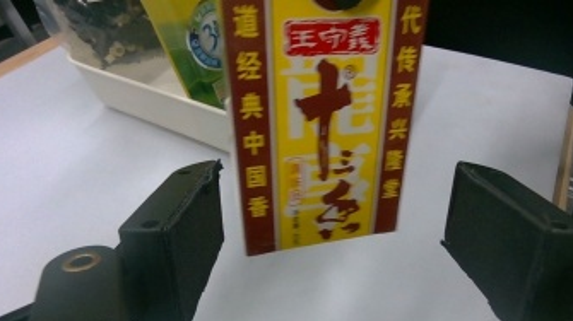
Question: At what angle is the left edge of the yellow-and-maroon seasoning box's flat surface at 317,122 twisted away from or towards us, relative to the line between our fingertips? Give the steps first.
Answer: Normal (right, down, forward): [0.16, 0.38, -0.91]
Line between the fingertips: [1.00, 0.00, -0.07]
Result: towards us by 12 degrees

